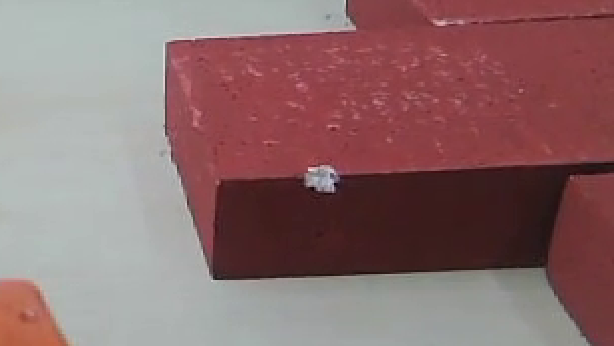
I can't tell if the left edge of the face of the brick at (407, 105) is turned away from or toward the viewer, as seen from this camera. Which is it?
toward
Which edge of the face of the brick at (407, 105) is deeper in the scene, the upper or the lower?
upper
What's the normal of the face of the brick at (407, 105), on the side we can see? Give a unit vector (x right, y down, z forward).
(0.11, -0.82, -0.56)
